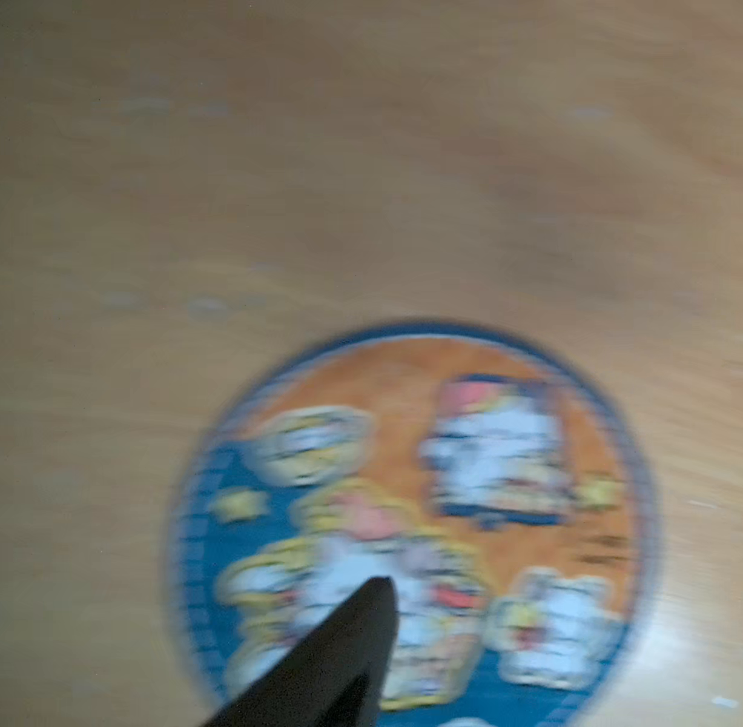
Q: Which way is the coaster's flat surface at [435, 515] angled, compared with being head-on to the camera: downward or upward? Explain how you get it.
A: Normal (right, down, forward): (-0.27, 0.10, -0.96)
Result: Down
